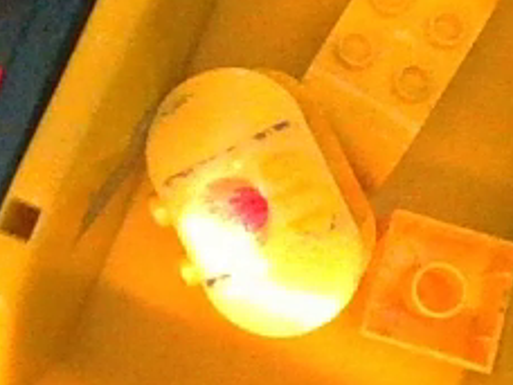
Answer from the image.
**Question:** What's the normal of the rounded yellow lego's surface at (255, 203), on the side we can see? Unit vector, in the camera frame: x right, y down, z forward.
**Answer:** (-0.05, -0.03, -1.00)

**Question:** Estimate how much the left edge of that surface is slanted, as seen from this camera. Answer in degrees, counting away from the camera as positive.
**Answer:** 3

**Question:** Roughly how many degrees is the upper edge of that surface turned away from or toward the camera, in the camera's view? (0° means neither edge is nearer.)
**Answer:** 1° away

